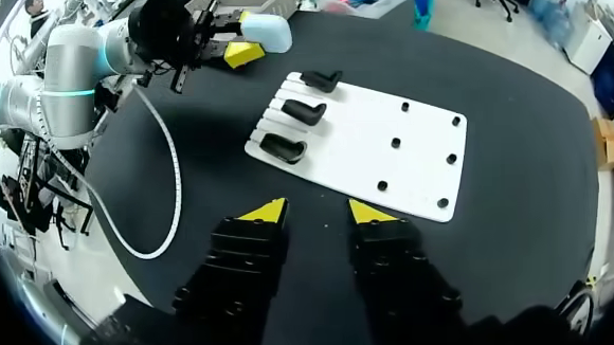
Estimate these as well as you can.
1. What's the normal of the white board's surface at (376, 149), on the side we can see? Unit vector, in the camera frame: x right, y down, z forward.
(-0.20, -0.31, -0.93)
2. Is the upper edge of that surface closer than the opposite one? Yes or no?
No
